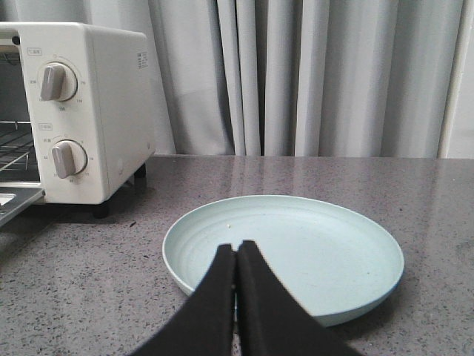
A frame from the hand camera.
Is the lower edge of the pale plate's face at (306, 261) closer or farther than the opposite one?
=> Closer.
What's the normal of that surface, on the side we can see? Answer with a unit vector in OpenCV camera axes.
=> [0.00, -0.94, -0.34]
